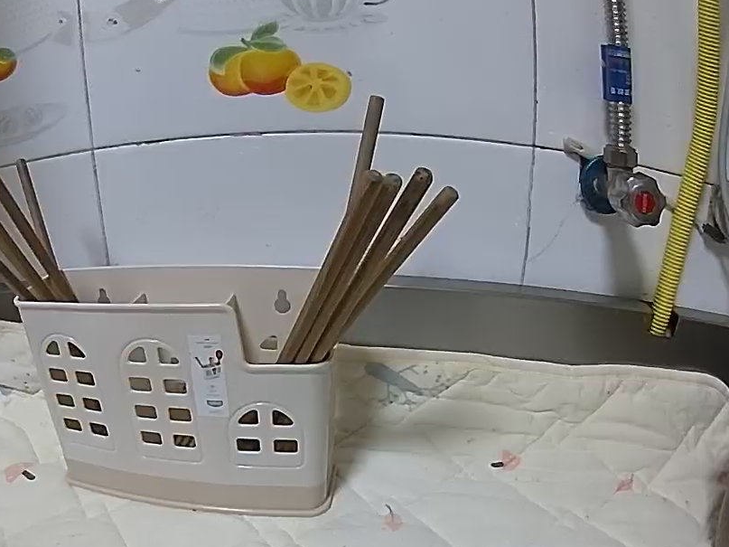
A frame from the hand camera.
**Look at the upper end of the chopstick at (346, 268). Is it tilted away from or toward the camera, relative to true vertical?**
Toward

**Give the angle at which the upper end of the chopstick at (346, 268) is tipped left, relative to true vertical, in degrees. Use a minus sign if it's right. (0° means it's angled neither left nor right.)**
-20

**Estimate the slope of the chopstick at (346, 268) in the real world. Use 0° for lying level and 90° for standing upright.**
55°

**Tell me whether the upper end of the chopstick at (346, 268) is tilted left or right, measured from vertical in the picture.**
Right

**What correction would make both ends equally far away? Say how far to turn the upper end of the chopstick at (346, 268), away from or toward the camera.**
Turn it 47° away from the camera

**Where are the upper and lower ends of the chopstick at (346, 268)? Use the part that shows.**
(393, 173) and (300, 363)

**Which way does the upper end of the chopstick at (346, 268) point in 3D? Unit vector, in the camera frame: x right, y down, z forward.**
[0.34, -0.63, -0.70]

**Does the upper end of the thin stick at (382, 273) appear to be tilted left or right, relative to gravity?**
Right

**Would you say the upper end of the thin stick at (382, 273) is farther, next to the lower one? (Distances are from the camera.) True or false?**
False

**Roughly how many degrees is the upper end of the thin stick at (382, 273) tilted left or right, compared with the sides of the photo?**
40° right

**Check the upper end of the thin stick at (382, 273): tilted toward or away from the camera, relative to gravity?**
Toward

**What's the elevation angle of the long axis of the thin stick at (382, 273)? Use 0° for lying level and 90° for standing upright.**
54°

